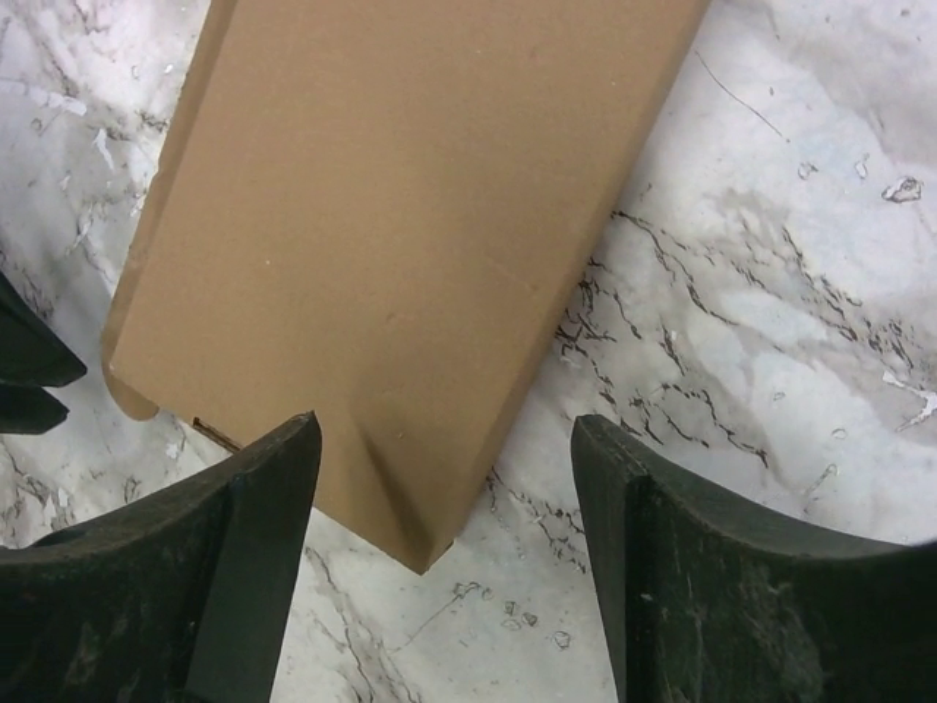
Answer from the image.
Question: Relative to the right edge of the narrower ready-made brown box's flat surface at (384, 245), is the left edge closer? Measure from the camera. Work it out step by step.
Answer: Normal (right, down, forward): x=-0.31, y=0.03, z=-0.95
Result: No.

